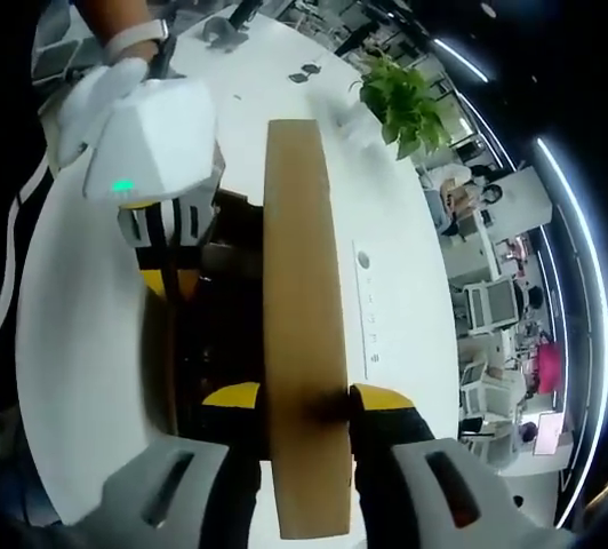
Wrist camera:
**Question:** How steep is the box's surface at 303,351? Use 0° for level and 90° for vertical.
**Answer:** 34 degrees

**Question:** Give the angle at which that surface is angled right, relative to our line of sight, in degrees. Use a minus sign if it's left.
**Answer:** 2

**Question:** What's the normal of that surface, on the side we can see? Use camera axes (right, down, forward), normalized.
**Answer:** x=0.04, y=-0.34, z=-0.94

